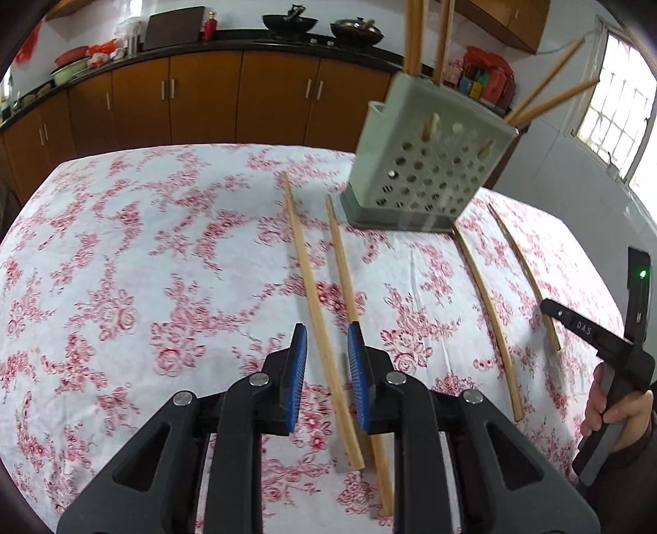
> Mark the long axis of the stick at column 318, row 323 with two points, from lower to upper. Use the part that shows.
column 358, row 470 and column 284, row 172
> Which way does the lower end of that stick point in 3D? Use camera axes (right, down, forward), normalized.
(0.23, 0.77, -0.59)
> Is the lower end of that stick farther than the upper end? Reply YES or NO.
NO
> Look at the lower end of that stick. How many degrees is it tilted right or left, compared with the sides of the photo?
14 degrees right
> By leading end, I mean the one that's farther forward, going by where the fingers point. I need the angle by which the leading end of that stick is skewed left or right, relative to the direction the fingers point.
17 degrees left
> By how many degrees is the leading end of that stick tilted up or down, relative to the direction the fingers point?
37 degrees up
